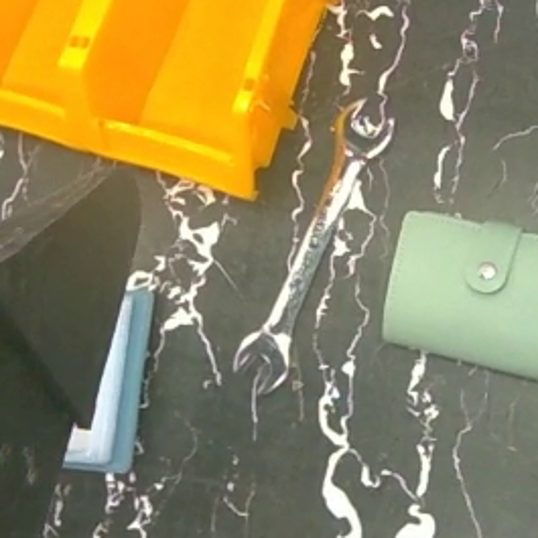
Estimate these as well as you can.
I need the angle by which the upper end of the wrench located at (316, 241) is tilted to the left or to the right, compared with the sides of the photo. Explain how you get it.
Ends: upper (379, 98); lower (249, 394)
Result: 24 degrees to the right

